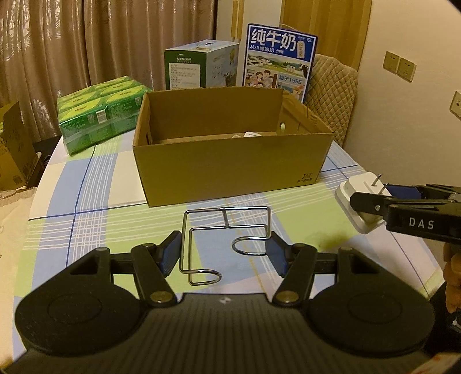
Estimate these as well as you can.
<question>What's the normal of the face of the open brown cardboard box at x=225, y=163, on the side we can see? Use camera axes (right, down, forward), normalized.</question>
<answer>x=0.25, y=0.72, z=-0.65</answer>
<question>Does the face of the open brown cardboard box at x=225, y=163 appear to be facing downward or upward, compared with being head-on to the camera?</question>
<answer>down</answer>
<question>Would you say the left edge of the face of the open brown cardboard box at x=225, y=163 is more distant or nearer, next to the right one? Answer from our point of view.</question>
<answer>nearer</answer>
